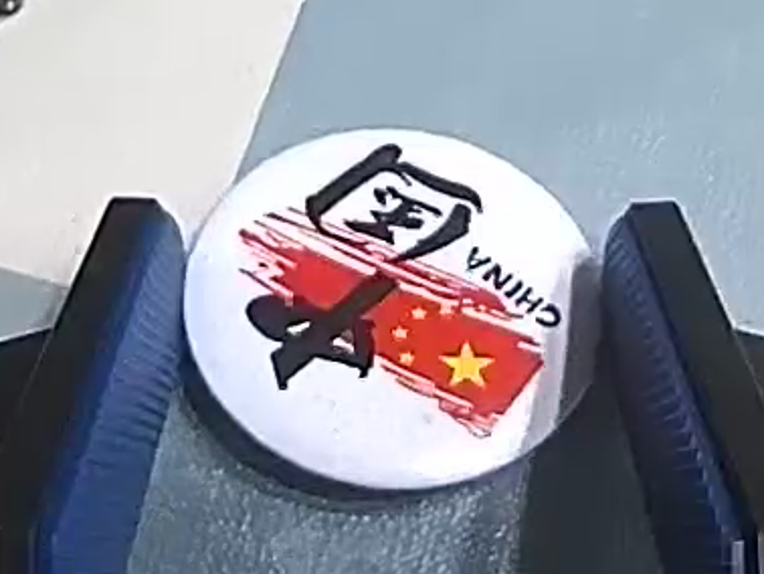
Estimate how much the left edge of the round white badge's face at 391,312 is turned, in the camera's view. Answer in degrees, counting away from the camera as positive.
-1
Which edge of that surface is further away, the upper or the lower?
The upper edge
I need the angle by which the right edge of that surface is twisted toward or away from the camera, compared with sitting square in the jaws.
Away from the camera by 1°
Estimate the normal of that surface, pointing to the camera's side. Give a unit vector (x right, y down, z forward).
[0.02, -0.44, -0.90]
